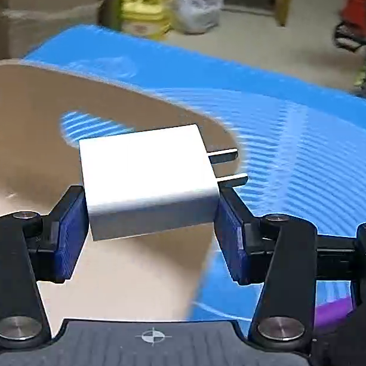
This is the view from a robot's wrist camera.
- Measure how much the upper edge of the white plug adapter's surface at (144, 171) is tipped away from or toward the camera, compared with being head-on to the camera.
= 45° away
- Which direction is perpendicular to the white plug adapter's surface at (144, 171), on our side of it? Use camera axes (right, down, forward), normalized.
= [-0.01, -0.68, -0.73]
